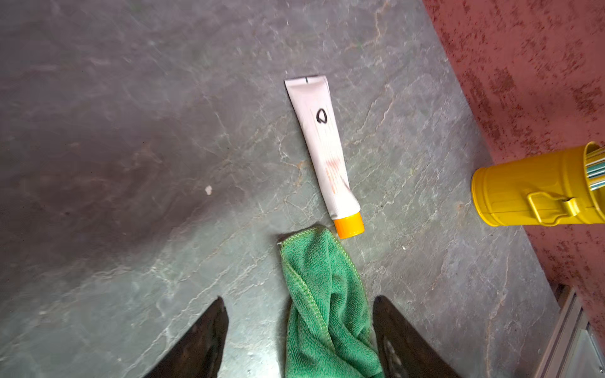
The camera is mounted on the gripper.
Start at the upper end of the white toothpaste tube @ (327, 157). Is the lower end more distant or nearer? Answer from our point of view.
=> nearer
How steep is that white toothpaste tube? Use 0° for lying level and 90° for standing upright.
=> 5 deg
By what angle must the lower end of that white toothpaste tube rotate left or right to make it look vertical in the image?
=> turn it 16 deg left
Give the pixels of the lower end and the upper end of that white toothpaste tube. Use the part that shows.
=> (350, 237) and (303, 72)
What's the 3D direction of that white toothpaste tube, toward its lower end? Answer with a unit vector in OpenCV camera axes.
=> [0.26, 0.95, -0.17]
